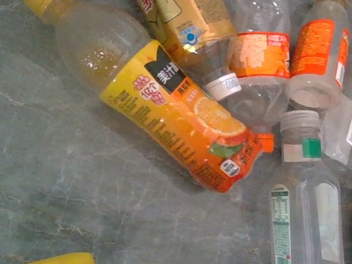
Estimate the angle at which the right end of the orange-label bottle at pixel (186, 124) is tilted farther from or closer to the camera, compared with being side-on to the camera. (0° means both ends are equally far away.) farther from the camera by 5°
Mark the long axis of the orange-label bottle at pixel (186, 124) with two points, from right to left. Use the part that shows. (244, 176) and (123, 66)
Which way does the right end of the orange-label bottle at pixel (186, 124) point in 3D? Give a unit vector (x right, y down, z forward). [0.74, 0.67, 0.07]
